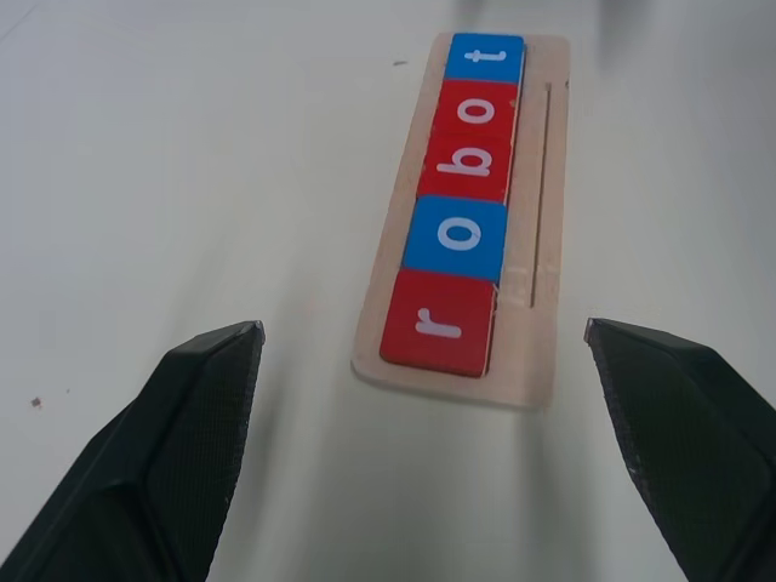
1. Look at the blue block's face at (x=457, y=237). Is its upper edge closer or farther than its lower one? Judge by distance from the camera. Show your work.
Normal (right, down, forward): (-0.08, -0.48, -0.87)
Result: Farther
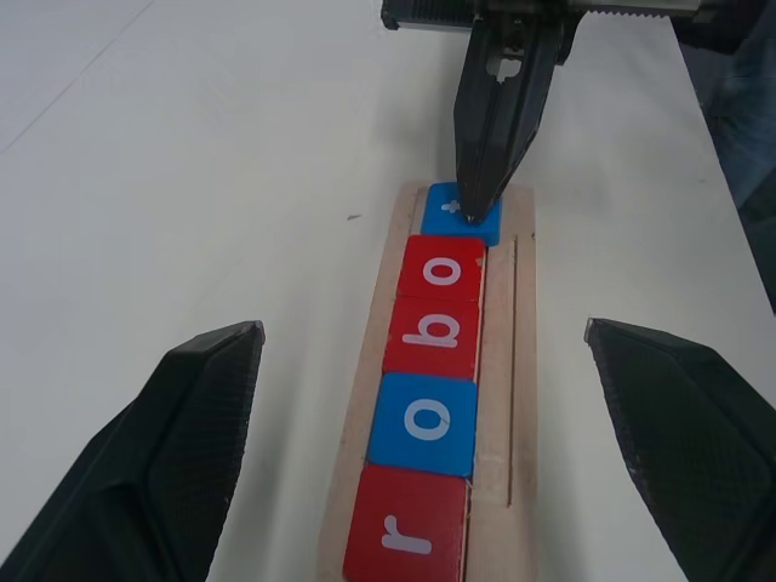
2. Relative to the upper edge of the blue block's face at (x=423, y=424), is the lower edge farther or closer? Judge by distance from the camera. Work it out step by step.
Normal (right, down, forward): (-0.10, -0.60, -0.79)
Result: Closer
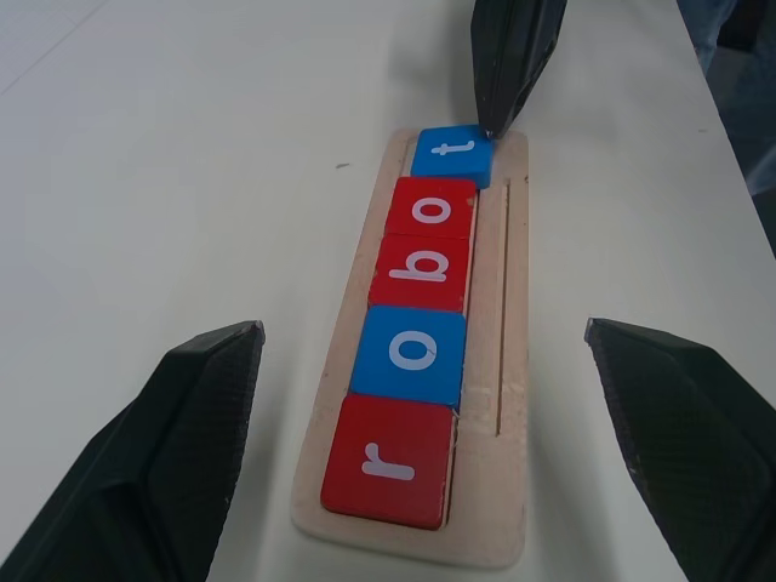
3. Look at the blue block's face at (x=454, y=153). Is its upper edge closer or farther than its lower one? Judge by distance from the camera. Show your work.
Normal (right, down, forward): (-0.22, -0.60, -0.77)
Result: Farther
